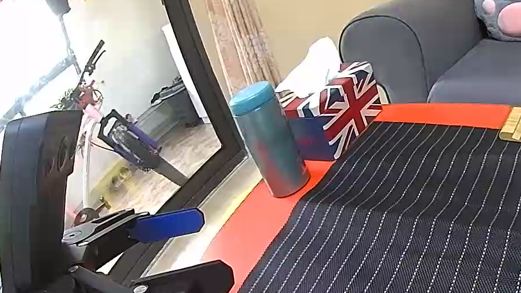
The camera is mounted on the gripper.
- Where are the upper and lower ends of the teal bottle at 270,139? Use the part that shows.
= 248,85 and 294,192
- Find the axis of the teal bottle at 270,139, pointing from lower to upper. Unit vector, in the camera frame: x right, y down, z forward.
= (-0.41, -0.82, -0.40)
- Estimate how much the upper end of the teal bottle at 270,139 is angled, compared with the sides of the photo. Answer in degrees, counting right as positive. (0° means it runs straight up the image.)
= -23
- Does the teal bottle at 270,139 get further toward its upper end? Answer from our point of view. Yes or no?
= no
